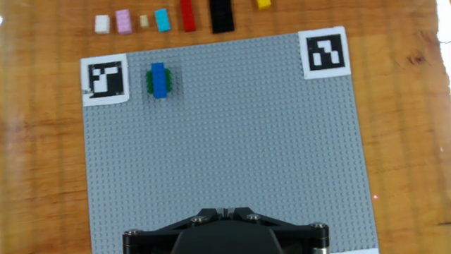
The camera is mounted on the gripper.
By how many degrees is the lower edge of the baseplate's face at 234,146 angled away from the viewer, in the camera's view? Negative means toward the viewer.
-4
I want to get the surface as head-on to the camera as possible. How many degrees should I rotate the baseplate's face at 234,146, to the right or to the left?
Turn it right by 1 deg.
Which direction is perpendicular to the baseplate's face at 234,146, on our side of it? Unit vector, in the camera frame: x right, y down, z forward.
x=-0.04, y=-0.13, z=-0.99
